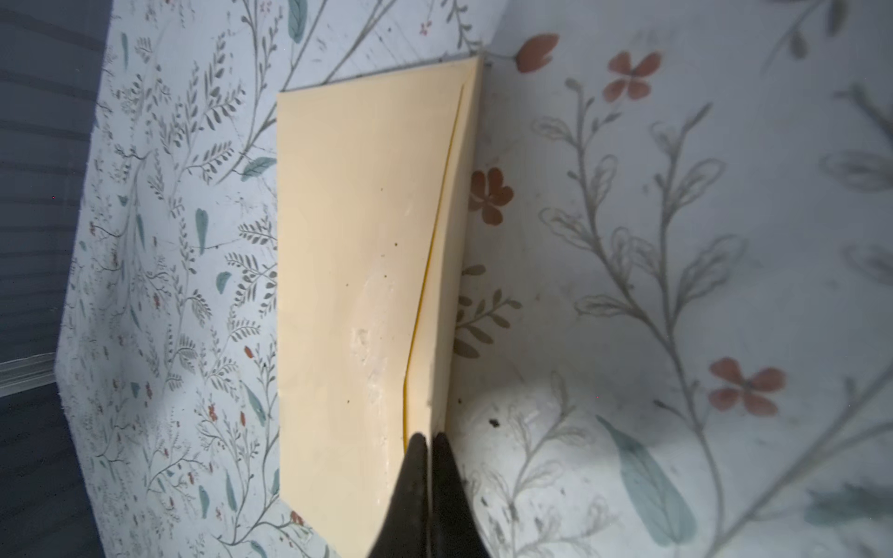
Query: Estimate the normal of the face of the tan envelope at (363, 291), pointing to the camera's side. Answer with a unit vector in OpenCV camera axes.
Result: (-0.51, 0.13, -0.85)
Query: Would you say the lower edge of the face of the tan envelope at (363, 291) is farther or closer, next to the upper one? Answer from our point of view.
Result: Farther.
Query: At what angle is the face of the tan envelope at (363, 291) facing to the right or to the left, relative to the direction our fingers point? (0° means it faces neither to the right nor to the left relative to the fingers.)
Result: 36 degrees left.
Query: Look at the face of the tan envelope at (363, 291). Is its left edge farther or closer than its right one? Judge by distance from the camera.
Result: Farther.
